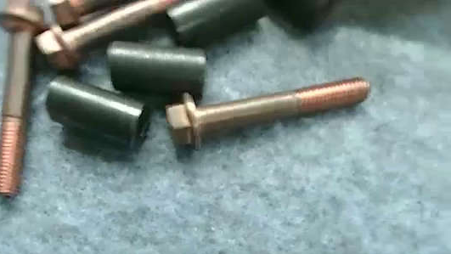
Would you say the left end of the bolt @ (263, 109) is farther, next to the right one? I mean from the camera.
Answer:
no
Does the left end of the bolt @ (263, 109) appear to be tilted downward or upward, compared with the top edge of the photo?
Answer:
downward
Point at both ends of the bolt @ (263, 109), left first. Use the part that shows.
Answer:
(169, 128) and (370, 87)
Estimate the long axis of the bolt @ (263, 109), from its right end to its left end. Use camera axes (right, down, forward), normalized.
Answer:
[-0.96, 0.18, -0.23]
